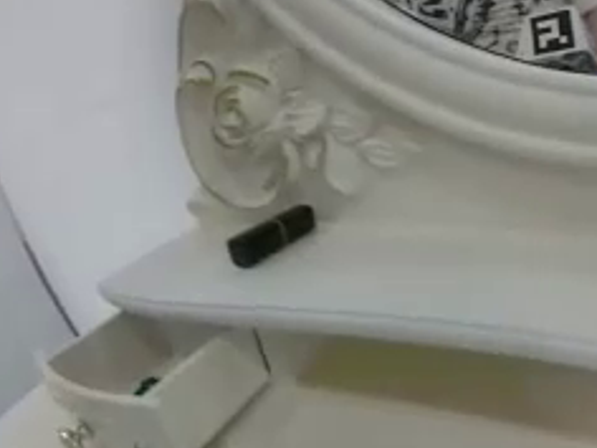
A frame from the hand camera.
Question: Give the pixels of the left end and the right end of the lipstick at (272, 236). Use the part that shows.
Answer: (229, 258) and (315, 215)

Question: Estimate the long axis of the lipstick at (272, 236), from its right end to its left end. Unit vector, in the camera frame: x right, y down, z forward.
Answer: x=-0.71, y=0.35, z=-0.62

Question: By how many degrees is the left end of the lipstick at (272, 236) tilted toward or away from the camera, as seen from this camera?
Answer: toward by 34 degrees

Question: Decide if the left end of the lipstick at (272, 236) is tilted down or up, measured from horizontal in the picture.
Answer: down

